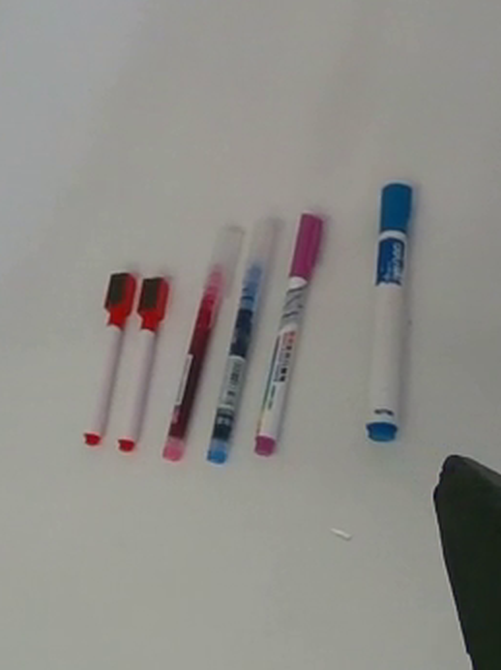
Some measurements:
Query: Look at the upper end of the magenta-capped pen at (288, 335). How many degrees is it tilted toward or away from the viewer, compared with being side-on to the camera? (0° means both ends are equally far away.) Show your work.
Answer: Ends: upper (313, 214); lower (263, 455)
Axis, lower to upper (right, down, forward): x=0.20, y=-0.89, z=0.40
Result: Away by 25°
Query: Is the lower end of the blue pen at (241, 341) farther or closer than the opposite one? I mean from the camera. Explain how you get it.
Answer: Ends: lower (216, 463); upper (267, 218)
Axis, upper to lower (right, down, forward): x=-0.18, y=0.88, z=-0.44
Result: Closer
